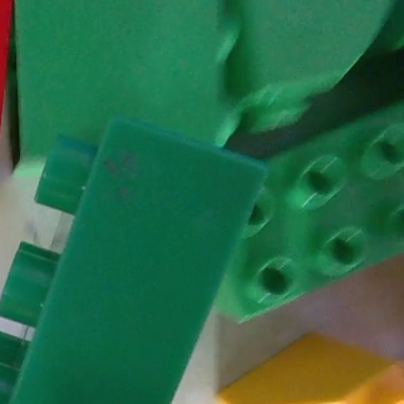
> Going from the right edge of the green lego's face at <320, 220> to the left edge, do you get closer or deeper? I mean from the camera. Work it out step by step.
Normal (right, down, forward): [0.39, -0.04, -0.92]
Result: closer
